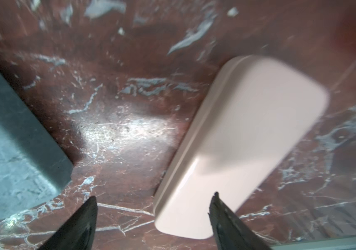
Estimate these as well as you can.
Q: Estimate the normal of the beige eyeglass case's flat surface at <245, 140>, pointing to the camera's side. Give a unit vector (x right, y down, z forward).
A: [0.22, 0.42, -0.88]
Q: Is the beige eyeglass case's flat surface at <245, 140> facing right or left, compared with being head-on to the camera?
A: right
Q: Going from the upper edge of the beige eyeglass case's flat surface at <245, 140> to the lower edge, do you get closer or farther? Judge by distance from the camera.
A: farther
